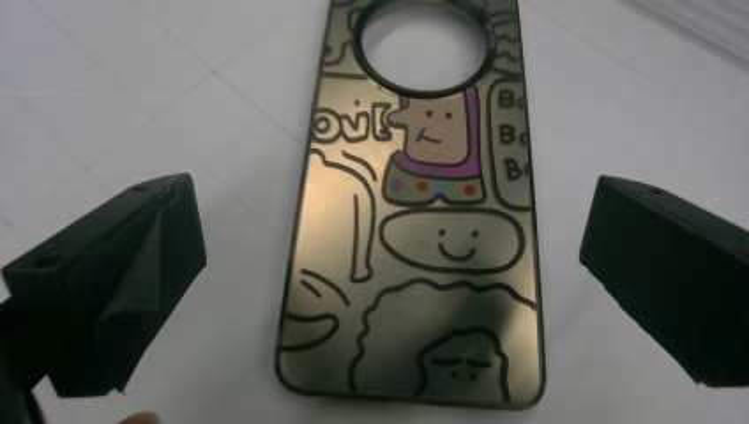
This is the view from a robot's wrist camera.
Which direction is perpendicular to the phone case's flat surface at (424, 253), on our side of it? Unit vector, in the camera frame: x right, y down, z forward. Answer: [0.01, -0.32, -0.95]
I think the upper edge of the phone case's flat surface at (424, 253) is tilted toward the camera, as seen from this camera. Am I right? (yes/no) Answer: no
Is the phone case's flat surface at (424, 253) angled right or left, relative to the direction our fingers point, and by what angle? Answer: 1 degree right
